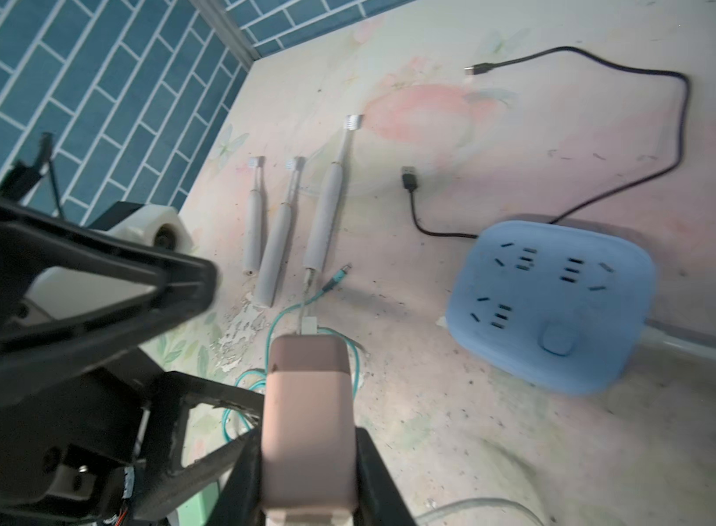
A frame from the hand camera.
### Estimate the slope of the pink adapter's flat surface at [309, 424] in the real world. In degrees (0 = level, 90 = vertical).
33°.

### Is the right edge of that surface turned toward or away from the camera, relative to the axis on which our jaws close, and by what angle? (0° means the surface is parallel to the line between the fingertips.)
4° toward.

